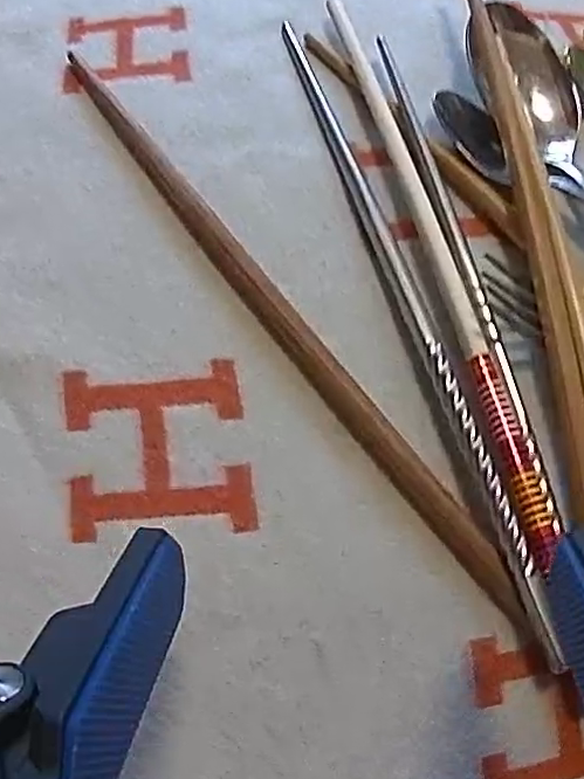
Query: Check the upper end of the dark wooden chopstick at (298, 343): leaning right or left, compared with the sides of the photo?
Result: left
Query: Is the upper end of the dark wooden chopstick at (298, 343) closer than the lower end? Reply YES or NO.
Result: NO
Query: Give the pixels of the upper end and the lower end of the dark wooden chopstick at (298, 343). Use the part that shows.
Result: (68, 55) and (537, 624)
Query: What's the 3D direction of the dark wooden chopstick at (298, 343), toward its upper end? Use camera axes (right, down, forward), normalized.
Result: (-0.59, -0.74, 0.31)
